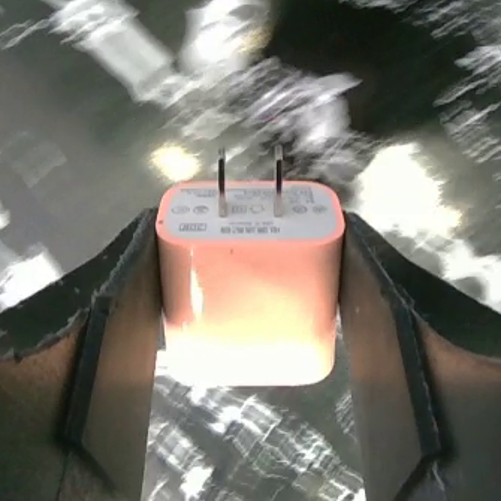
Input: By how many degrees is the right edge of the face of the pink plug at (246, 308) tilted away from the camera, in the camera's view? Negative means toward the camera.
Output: -3
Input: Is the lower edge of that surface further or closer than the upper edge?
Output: further
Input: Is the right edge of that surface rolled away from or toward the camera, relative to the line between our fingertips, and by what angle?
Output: toward by 1°
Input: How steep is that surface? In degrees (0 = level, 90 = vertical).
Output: 17°
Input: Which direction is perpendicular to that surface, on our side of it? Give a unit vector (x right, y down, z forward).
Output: (-0.03, 0.55, -0.84)
